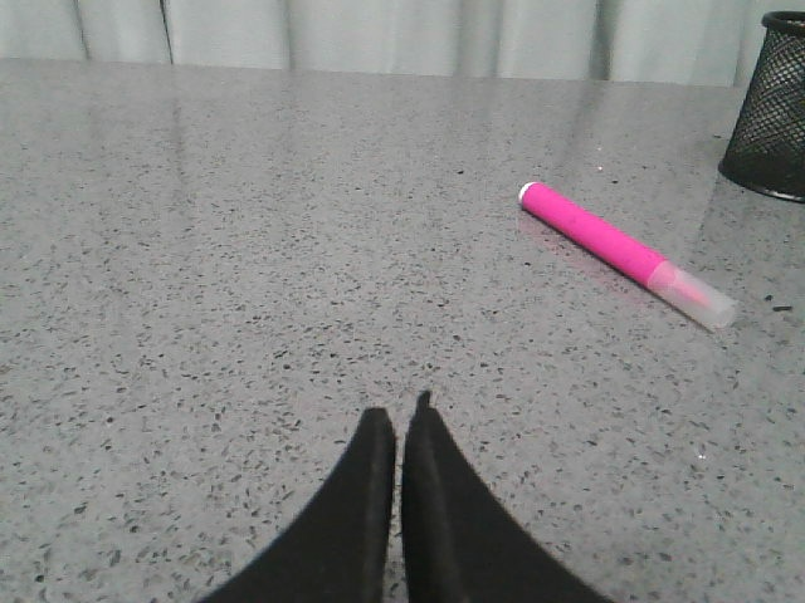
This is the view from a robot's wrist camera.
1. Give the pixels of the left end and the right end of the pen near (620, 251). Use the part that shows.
(521, 189) and (731, 321)
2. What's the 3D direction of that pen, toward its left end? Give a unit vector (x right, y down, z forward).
x=-0.49, y=-0.53, z=0.70
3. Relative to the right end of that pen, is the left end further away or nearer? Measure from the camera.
Further away.
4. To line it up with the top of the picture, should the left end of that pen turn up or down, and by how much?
Turn it 32° down.
